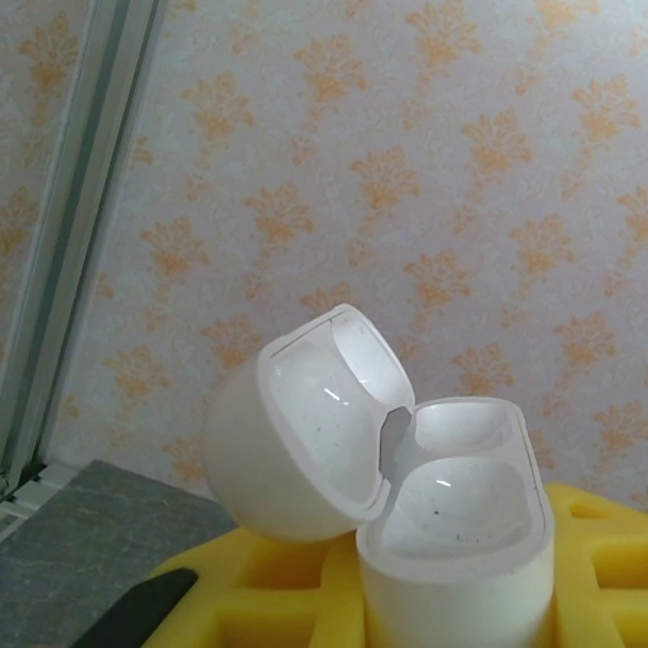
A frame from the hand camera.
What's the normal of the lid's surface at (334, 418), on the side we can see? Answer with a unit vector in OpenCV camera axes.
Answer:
x=0.72, y=-0.57, z=-0.40
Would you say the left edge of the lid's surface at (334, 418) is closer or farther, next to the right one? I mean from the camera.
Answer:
closer
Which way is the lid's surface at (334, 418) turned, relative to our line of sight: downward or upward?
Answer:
up
